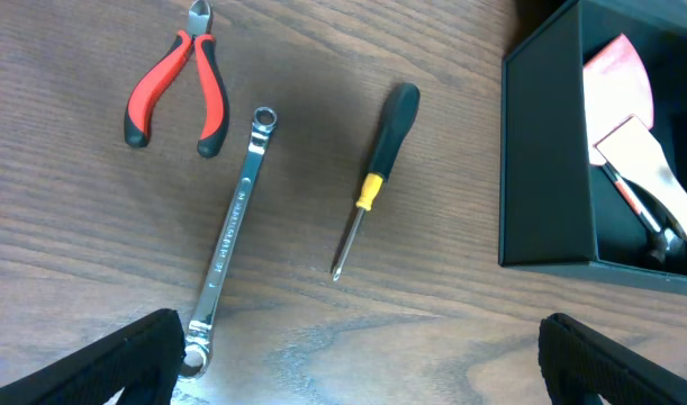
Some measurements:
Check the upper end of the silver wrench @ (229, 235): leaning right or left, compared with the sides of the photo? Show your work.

Ends: upper (269, 108); lower (184, 379)
Result: Right.

